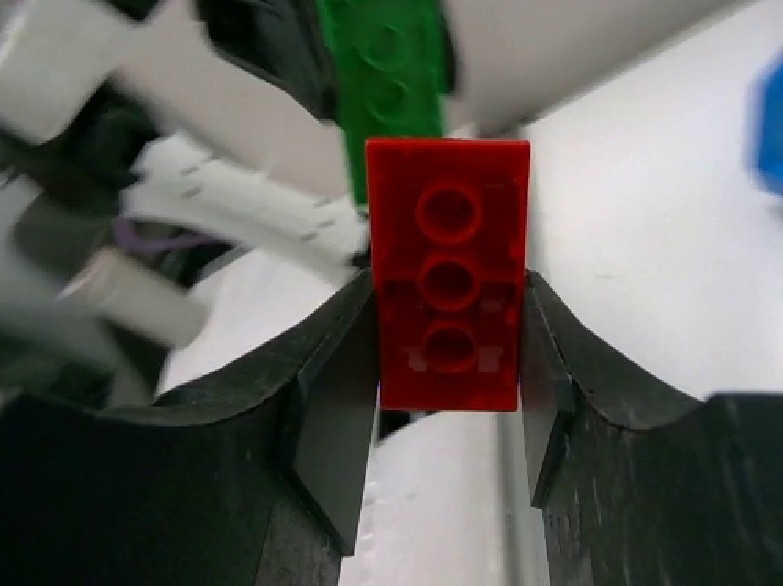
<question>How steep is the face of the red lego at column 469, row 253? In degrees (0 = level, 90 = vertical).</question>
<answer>68 deg</answer>
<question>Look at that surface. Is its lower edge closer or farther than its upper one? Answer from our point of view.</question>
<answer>Farther</answer>
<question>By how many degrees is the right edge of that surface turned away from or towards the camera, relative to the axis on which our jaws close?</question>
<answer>0 deg</answer>
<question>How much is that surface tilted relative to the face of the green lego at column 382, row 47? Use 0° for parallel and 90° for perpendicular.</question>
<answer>17 deg</answer>
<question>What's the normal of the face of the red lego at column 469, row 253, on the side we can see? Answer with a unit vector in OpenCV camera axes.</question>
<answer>(-0.12, 0.46, -0.88)</answer>
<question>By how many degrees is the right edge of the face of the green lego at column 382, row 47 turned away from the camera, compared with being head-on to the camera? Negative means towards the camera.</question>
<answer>6</answer>
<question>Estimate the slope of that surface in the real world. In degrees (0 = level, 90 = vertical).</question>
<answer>71 deg</answer>
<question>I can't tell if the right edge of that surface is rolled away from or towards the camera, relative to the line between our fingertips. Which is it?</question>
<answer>Away</answer>
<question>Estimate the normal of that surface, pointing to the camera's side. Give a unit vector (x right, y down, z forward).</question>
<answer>(0.13, 0.32, -0.94)</answer>
